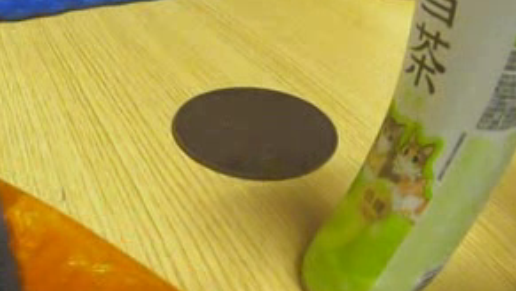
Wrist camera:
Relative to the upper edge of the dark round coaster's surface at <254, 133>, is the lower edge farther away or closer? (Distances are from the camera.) Closer
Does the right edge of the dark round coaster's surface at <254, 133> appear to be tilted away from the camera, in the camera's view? Yep
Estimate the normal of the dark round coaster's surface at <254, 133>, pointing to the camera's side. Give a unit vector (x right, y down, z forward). [0.15, -0.78, -0.61]
